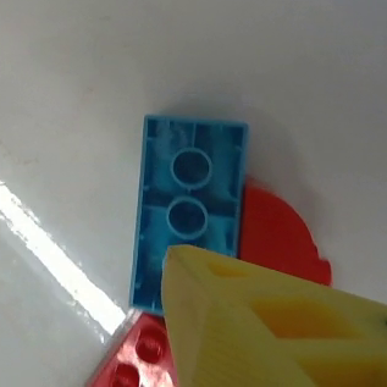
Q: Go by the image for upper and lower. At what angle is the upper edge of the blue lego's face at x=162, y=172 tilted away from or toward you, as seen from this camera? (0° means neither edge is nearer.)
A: Toward me by 8°.
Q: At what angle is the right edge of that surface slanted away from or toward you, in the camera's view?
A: Toward me by 4°.
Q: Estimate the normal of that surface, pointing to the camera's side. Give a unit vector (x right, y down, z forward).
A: (-0.02, 0.17, -0.98)
